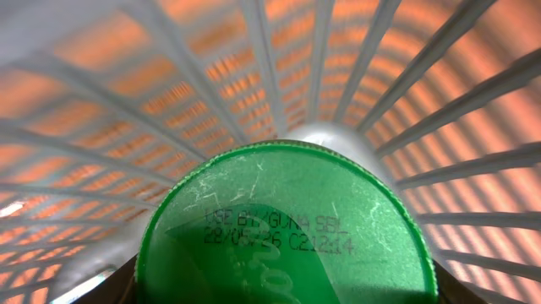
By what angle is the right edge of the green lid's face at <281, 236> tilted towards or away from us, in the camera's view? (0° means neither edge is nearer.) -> 1 degree towards
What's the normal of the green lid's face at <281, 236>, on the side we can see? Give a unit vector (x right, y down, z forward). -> x=-0.06, y=-0.17, z=-0.98
